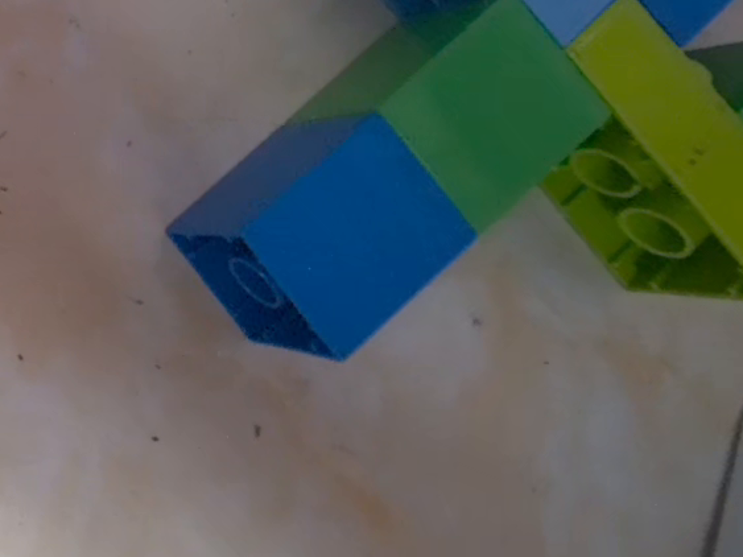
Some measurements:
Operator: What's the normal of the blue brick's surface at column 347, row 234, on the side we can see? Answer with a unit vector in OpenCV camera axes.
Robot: (0.59, 0.01, -0.81)
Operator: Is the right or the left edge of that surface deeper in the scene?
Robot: the right edge
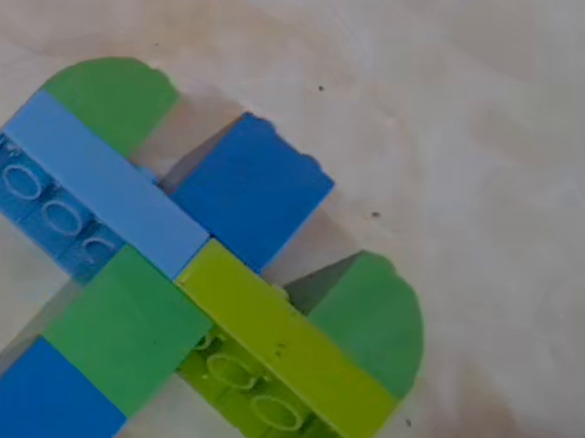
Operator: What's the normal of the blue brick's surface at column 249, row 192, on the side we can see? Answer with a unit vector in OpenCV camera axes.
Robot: (0.58, -0.37, -0.72)
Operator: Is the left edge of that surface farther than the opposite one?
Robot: no
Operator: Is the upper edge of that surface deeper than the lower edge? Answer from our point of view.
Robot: yes
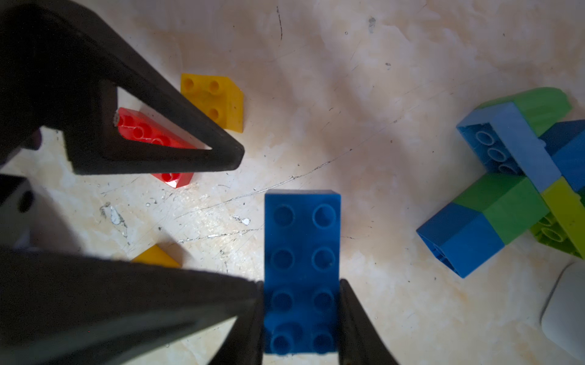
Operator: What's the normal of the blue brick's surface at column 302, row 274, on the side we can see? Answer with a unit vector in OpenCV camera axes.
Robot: (0.03, 0.04, -1.00)
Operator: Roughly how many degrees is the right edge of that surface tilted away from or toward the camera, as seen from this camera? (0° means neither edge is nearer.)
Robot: away from the camera by 4 degrees
